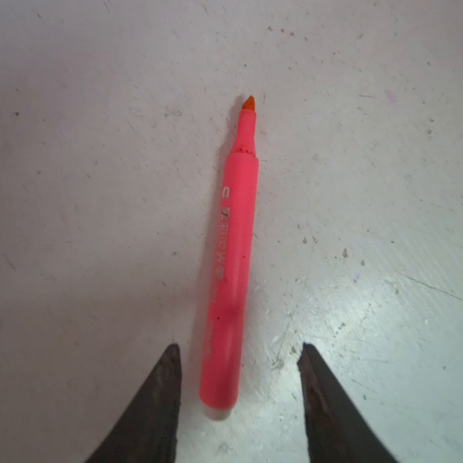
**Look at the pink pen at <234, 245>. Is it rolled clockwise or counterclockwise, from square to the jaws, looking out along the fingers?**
CW.

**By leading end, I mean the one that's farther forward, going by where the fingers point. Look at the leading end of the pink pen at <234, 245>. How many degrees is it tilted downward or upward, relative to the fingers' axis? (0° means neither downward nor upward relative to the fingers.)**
Up by 57°.

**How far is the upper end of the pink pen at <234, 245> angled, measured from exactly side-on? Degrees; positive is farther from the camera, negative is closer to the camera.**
-3

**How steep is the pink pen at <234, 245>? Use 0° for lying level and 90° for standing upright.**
1°.

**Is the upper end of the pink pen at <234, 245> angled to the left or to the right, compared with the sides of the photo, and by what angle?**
Right by 6°.

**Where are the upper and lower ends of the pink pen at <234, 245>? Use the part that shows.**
<250, 96> and <214, 419>

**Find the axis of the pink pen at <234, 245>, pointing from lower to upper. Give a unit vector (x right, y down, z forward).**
(0.12, -0.99, 0.01)

